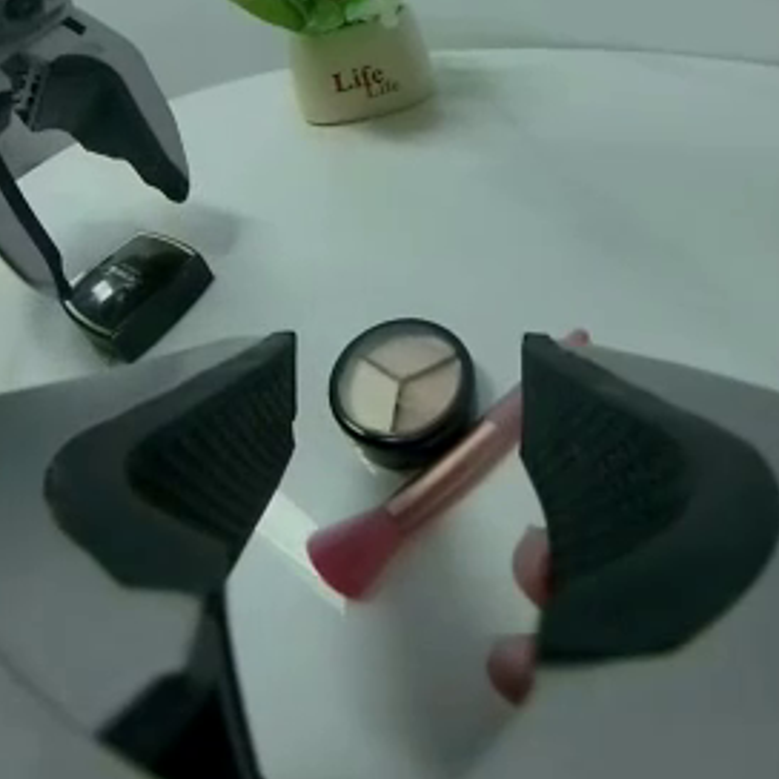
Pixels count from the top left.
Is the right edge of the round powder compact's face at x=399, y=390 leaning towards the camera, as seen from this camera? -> Yes
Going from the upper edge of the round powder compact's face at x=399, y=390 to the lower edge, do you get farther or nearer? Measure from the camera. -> Nearer
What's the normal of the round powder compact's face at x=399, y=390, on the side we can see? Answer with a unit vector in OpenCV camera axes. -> (-0.21, -0.47, -0.86)
